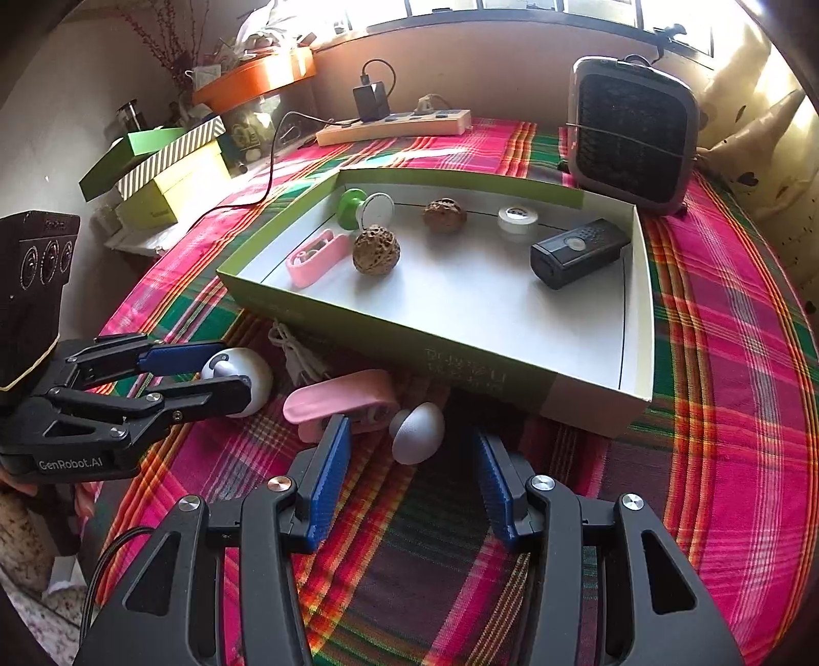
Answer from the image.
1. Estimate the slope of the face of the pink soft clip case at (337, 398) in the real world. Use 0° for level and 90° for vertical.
7 deg
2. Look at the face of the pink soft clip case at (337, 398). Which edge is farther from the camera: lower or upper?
upper
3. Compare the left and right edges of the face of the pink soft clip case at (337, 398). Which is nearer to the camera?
right
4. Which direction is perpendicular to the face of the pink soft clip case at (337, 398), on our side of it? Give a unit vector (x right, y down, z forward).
[-0.09, -0.69, -0.72]
